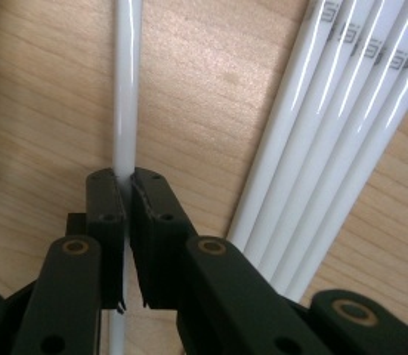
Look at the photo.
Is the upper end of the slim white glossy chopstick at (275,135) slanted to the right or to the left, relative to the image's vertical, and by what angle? right by 20 degrees
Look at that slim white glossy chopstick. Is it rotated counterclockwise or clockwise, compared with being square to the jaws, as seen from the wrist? CW
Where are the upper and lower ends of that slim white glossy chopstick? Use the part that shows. (325,0) and (233,246)
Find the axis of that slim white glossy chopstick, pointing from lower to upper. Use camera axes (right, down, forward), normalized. x=0.29, y=-0.94, z=-0.17
